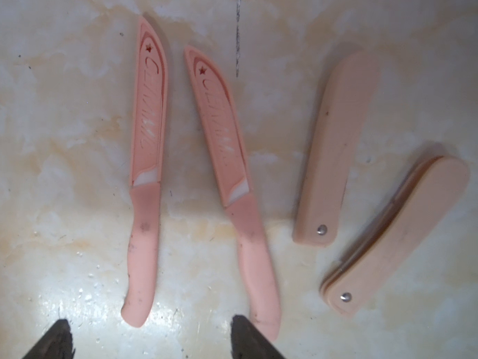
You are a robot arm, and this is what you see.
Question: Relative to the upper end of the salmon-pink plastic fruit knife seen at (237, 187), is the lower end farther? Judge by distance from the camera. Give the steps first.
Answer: Ends: lower (274, 340); upper (201, 39)
Axis, upper to lower (right, down, forward): x=0.25, y=0.96, z=0.11
Result: Yes

